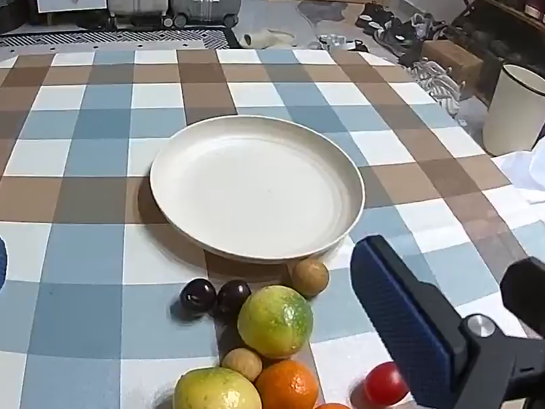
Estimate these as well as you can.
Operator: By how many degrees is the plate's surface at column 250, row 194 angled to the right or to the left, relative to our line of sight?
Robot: 11° to the right
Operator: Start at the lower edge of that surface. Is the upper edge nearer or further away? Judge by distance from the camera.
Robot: Further away
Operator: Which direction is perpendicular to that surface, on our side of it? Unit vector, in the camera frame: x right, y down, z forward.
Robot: (0.17, -0.69, -0.70)
